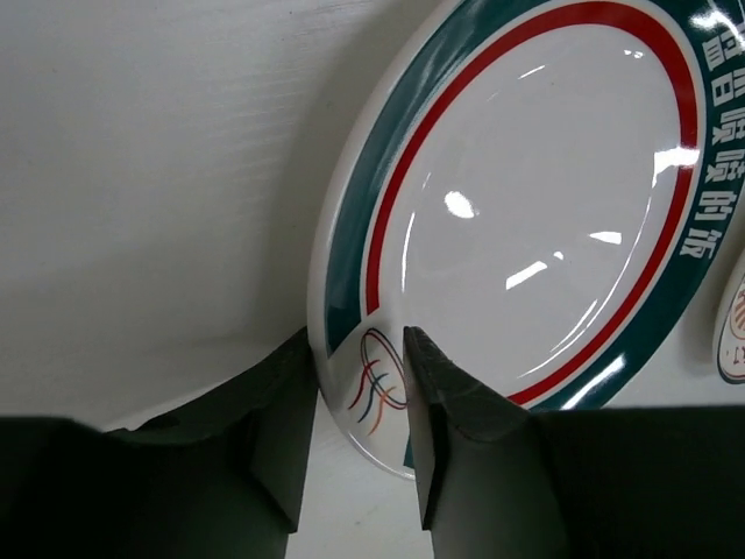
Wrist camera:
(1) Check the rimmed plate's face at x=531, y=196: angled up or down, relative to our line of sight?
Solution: down
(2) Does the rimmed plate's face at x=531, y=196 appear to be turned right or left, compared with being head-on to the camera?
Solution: right
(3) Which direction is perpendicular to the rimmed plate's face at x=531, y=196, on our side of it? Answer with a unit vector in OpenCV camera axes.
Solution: (0.43, 0.43, -0.79)
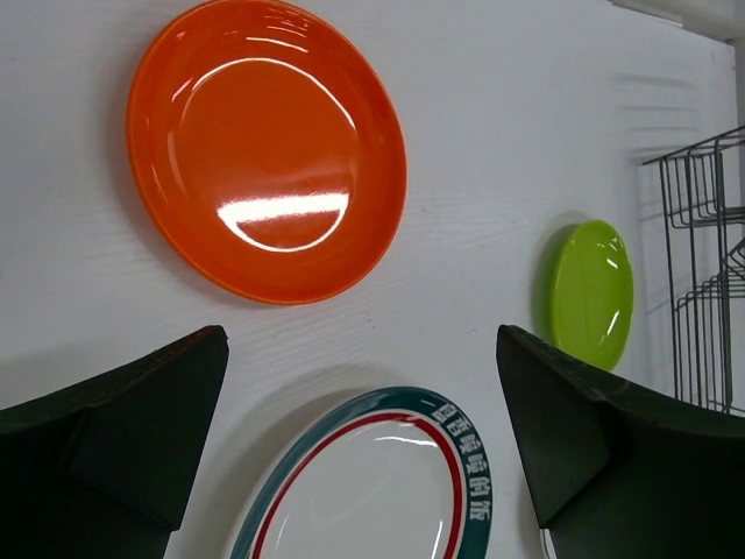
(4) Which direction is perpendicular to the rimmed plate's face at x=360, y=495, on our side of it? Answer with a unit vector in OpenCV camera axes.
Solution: (0.60, 0.03, -0.80)
